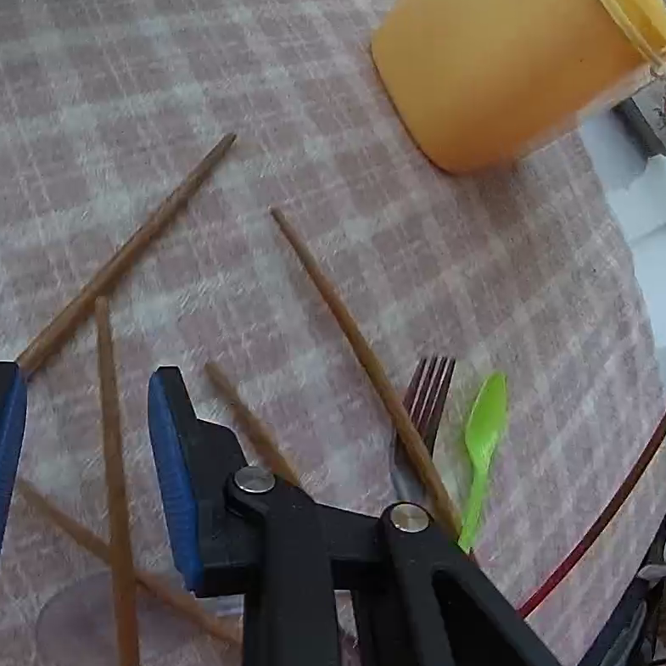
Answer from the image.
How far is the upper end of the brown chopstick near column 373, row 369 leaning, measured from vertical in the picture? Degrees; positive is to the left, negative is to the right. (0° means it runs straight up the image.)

29

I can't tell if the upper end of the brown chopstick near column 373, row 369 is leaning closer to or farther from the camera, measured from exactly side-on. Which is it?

Closer to the camera

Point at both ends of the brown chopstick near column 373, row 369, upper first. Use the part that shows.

column 272, row 207 and column 456, row 536

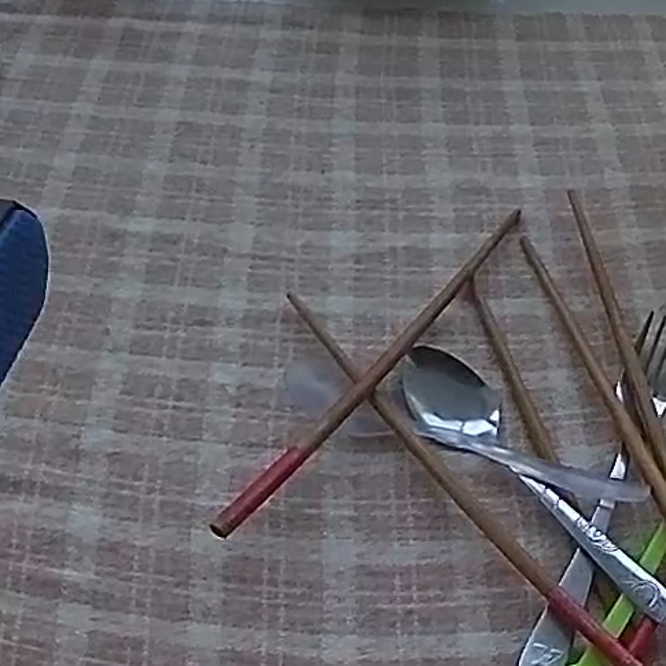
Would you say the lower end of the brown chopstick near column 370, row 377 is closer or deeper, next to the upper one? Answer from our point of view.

Closer

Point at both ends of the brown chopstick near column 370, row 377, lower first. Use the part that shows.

column 215, row 534 and column 518, row 210

